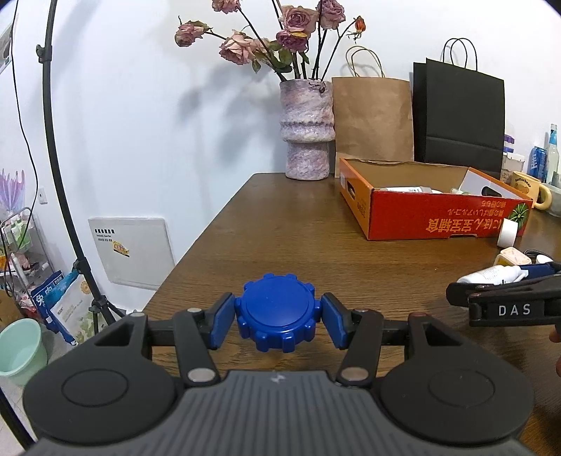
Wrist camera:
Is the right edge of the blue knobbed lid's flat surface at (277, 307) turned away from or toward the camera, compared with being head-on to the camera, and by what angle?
5 deg toward the camera.
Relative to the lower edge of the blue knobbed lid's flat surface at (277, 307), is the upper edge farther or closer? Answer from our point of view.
Farther.
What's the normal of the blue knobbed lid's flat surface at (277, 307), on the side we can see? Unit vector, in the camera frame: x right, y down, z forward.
x=-0.07, y=-0.79, z=-0.60
